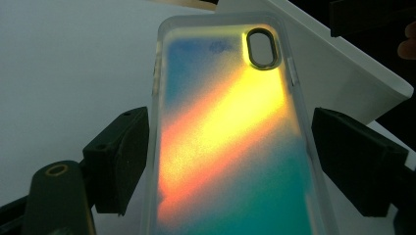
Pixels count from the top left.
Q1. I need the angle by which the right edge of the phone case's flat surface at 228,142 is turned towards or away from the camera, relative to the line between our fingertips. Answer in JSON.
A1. {"direction": "none", "degrees": 0}

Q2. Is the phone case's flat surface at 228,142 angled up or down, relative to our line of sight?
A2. Up.

